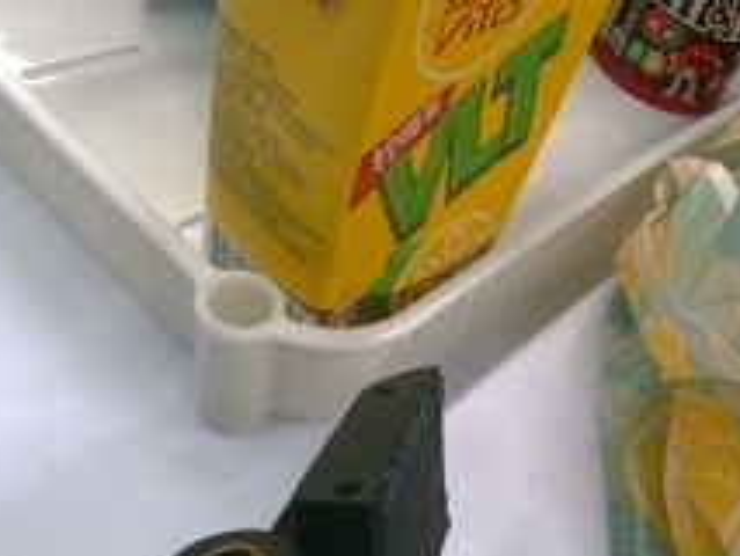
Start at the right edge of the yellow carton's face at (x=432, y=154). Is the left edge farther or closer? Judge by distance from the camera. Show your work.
Normal (right, down, forward): [0.65, 0.63, -0.43]
Result: Closer.
